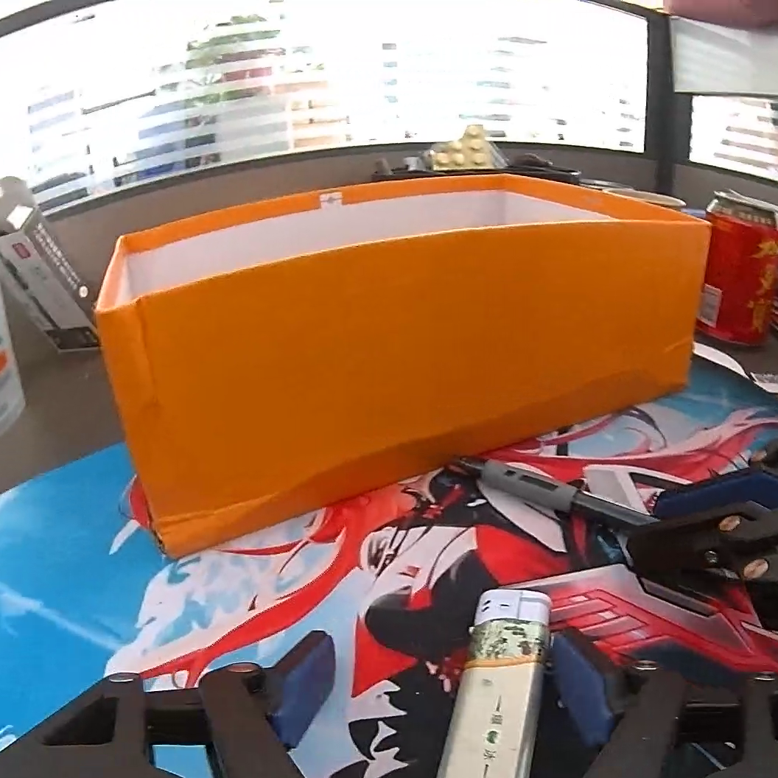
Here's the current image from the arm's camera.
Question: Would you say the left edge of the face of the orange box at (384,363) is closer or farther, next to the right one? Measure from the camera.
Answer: Closer.

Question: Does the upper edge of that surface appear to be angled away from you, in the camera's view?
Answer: No.

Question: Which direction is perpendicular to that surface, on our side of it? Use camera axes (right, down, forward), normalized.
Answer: (0.39, 0.37, -0.84)

